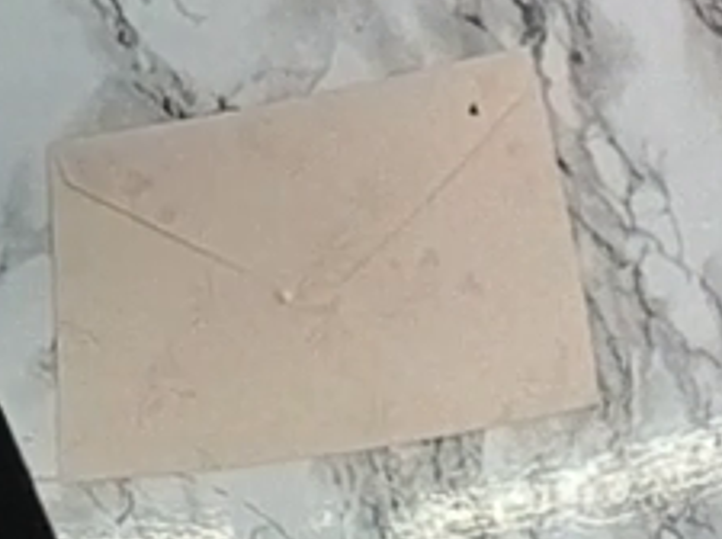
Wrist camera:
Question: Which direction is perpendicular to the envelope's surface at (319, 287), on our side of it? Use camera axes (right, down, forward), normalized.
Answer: x=-0.01, y=-0.21, z=-0.98

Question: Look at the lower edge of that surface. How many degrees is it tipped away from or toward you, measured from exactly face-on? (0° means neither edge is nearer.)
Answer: Toward me by 11°

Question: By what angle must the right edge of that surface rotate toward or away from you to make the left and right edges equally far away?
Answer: Turn it away from me by 2°

